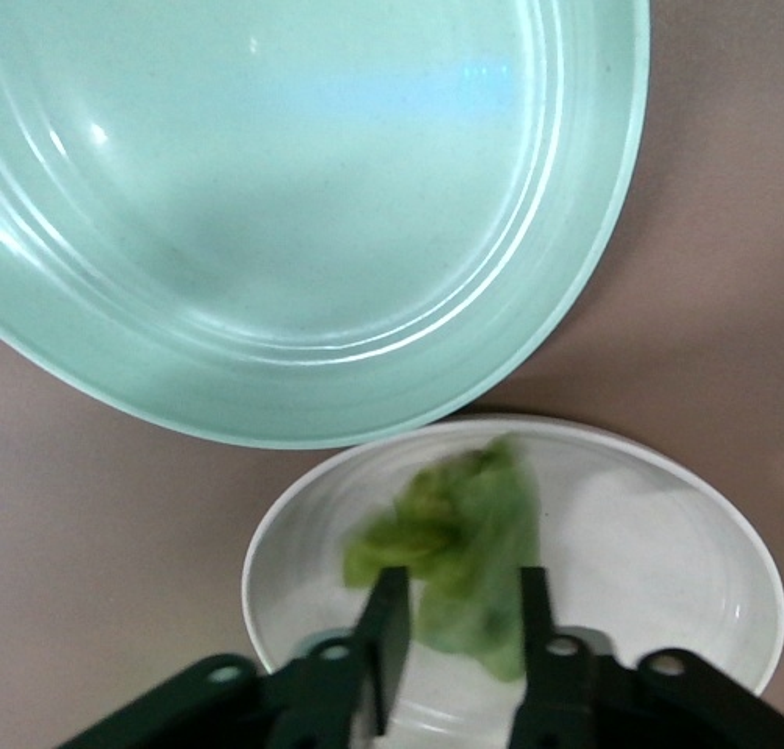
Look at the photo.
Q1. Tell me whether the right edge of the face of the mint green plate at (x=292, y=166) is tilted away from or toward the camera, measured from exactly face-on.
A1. Toward

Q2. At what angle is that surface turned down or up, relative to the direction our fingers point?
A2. 21° down

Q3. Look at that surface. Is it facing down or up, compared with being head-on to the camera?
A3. Down

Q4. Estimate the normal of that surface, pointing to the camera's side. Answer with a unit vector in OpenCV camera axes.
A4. [-0.25, 0.45, -0.86]

